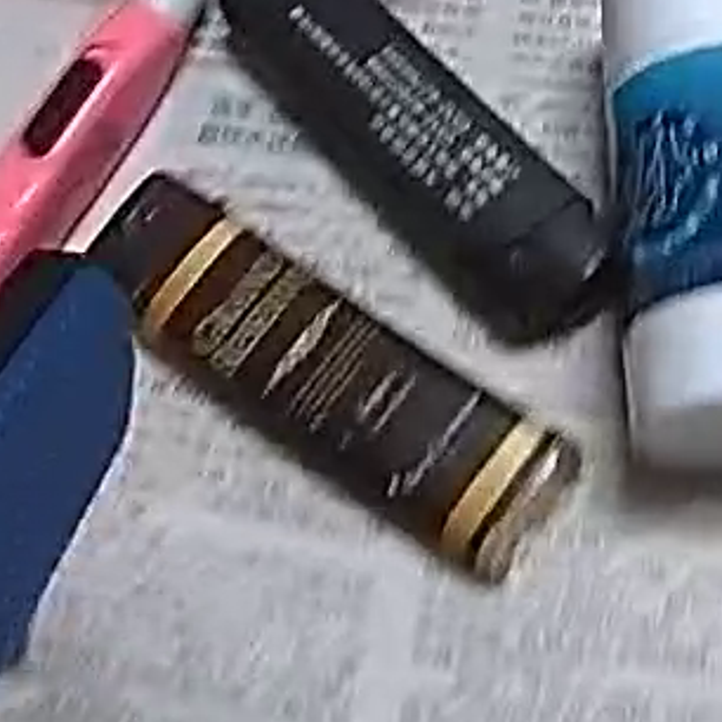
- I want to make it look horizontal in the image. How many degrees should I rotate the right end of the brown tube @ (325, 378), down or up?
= turn it up by 35 deg
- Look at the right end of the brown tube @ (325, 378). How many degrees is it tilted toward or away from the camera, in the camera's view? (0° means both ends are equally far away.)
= toward the camera by 23 deg
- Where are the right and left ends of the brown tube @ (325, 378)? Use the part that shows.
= (548, 524) and (110, 220)
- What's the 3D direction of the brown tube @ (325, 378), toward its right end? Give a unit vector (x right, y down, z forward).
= x=0.77, y=0.52, z=-0.37
